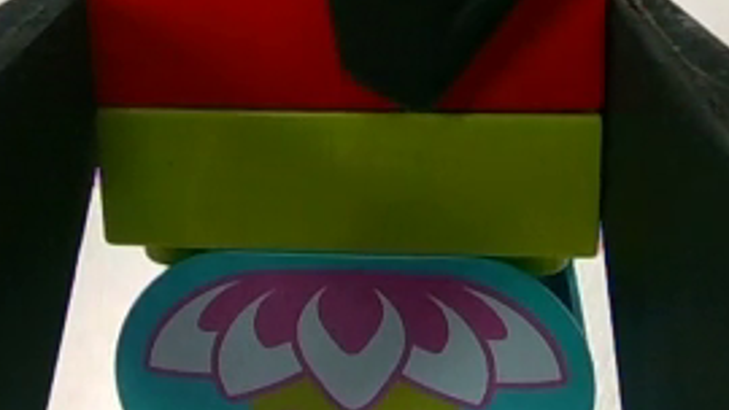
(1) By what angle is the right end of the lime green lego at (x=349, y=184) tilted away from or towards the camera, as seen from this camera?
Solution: 7 deg towards the camera
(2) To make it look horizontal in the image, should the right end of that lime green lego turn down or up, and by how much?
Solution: turn it 2 deg up
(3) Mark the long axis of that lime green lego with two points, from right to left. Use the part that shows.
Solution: (x=603, y=190) and (x=94, y=177)
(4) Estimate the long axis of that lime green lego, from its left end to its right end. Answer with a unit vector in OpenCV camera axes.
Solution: (0.99, 0.03, -0.10)
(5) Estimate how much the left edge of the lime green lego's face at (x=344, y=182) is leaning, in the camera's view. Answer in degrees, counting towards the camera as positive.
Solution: -7
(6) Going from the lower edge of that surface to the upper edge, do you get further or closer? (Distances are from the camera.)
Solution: closer
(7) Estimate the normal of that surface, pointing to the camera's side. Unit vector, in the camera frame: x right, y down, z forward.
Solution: (-0.10, 0.49, -0.87)
